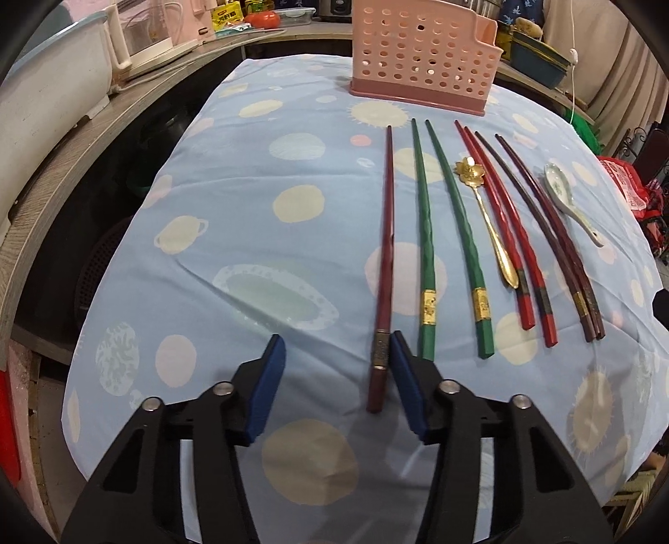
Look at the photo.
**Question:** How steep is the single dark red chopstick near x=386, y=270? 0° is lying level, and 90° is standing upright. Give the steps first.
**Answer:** Ends: upper x=388, y=125; lower x=372, y=413
Axis, lower to upper (right, down, forward): [0.15, -0.86, 0.49]
Up: [-0.01, -0.48, -0.88]
Result: 1°.

